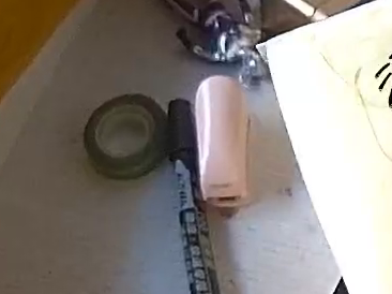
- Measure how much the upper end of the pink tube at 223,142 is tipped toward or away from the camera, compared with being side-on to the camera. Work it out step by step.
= Ends: upper 221,75; lower 227,210
Axis, lower to upper (right, down, forward): [-0.03, -0.98, 0.17]
Result: 10° away
